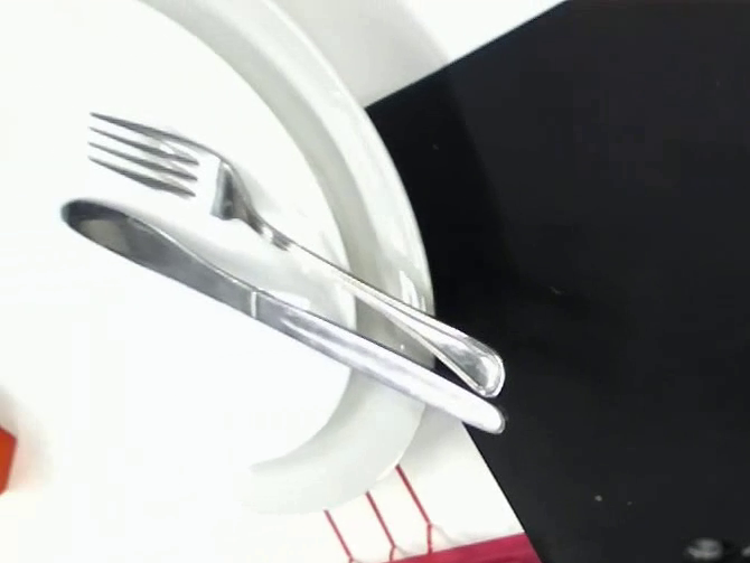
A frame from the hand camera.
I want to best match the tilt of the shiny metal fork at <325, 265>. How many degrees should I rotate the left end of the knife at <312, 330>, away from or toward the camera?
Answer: turn it toward the camera by 4°
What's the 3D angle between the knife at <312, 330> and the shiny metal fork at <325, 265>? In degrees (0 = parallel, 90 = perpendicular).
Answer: 8°
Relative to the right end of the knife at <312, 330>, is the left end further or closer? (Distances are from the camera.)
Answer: further
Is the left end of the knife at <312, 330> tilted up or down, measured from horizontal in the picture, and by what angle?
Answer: up by 27°
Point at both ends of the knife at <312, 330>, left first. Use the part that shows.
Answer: <63, 206> and <505, 426>
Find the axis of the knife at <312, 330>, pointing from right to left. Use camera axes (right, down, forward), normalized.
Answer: x=-0.74, y=-0.36, z=0.57
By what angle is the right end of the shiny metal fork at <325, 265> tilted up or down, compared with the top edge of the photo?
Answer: down by 34°
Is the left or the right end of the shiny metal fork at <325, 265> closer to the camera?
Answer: right
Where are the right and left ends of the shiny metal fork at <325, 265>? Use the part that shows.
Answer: <504, 384> and <93, 112>
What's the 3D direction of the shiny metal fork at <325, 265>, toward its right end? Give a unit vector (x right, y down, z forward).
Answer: x=0.71, y=0.49, z=-0.51
